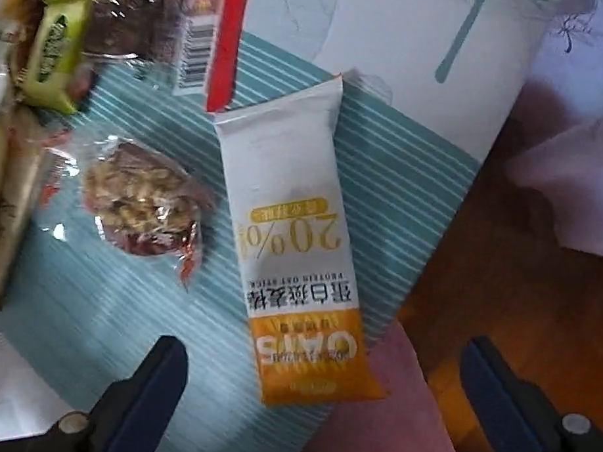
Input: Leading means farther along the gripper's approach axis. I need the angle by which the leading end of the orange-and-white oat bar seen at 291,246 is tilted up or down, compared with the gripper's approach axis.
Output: Up by 74 deg.
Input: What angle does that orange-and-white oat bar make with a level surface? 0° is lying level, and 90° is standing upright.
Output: 4 deg.
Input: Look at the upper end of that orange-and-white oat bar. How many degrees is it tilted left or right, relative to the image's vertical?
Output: Left by 7 deg.
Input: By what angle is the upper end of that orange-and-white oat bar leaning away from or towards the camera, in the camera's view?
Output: 0 deg.
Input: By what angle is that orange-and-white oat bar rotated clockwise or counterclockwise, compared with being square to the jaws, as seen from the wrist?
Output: Counterclockwise by 8 deg.
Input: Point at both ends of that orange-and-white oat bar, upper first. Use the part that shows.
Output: 272,84 and 313,408
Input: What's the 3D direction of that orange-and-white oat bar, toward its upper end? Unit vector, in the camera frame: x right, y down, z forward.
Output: [-0.12, -0.99, 0.04]
